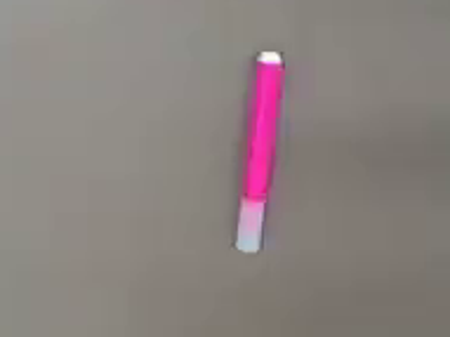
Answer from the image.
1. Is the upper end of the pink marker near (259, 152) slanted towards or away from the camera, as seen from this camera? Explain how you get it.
Ends: upper (272, 52); lower (246, 253)
Axis, lower to upper (right, down, forward): [0.12, -0.97, -0.23]
Result: Towards the camera
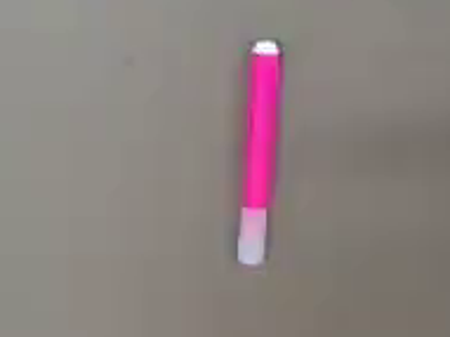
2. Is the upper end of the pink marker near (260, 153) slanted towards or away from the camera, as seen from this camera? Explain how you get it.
Ends: upper (270, 40); lower (250, 265)
Axis, lower to upper (right, down, forward): [0.08, -0.96, -0.25]
Result: Towards the camera
